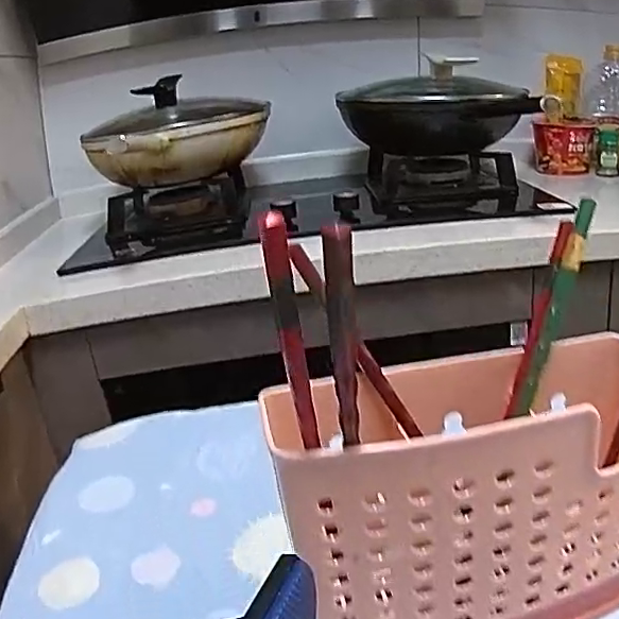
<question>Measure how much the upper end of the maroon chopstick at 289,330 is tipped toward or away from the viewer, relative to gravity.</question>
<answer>Toward the viewer by 16 degrees.</answer>
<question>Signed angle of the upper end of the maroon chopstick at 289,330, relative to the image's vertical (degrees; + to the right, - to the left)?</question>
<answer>-10</answer>
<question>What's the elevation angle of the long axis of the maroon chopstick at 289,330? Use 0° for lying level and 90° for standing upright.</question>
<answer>74 degrees.</answer>
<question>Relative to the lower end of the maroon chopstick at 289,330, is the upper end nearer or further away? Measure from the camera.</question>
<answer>Nearer.</answer>
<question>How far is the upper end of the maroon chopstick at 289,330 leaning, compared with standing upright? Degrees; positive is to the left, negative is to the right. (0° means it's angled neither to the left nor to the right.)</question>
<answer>3</answer>
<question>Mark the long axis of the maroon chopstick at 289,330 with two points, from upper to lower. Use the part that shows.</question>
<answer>269,210 and 312,449</answer>
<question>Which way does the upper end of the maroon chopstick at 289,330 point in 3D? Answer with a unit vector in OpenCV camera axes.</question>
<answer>[-0.12, -0.79, -0.61]</answer>
